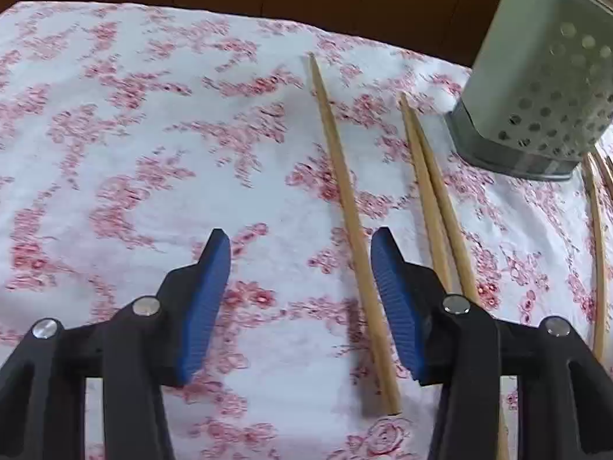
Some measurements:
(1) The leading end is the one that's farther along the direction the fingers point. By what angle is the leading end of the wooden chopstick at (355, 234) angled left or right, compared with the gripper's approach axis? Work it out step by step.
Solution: Ends: upper (310, 53); lower (393, 414)
Axis, lower to upper (right, down, forward): x=-0.12, y=-0.85, z=0.52
Fingers: x=-0.02, y=-0.47, z=0.88
Result: 7 degrees left
